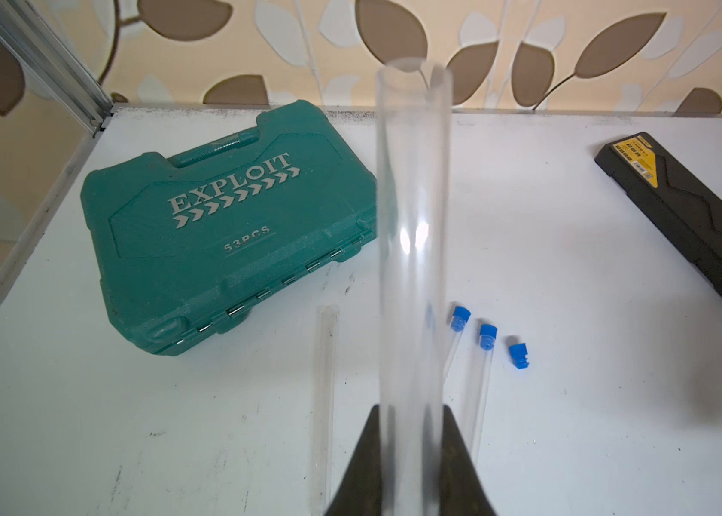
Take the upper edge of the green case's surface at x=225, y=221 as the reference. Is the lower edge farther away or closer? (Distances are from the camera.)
closer
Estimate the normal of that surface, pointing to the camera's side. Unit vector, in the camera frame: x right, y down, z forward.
x=-0.06, y=-0.50, z=-0.87
